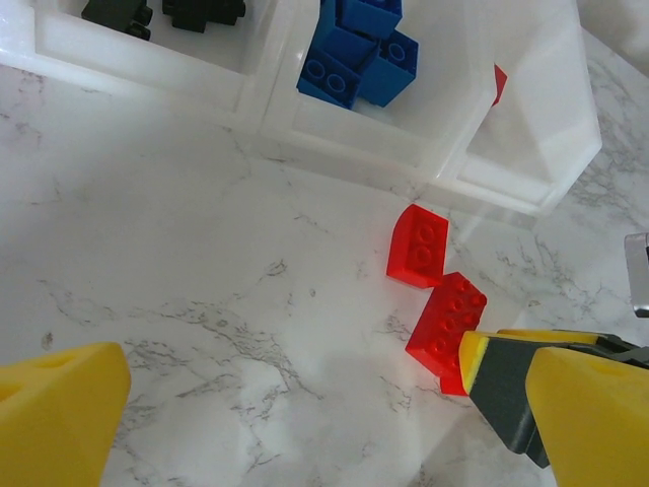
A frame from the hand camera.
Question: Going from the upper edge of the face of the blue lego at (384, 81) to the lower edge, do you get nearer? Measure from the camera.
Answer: No.

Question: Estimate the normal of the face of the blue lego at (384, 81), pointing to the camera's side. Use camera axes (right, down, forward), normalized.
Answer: [-0.15, 0.92, -0.35]

